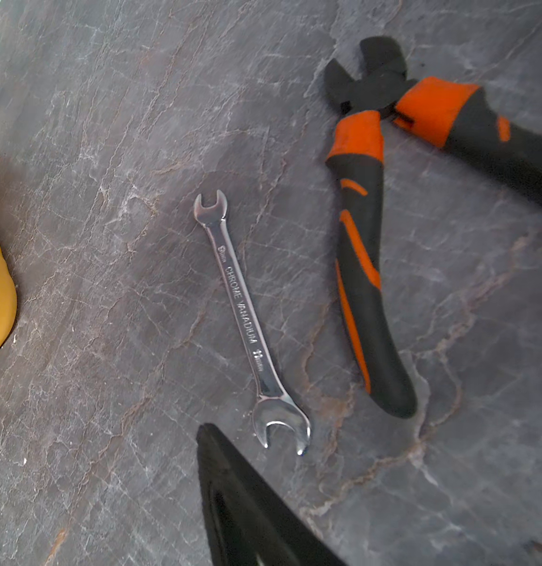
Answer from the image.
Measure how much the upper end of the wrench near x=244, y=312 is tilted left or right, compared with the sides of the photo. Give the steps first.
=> Ends: upper x=205, y=191; lower x=291, y=456
Result: left by 18°
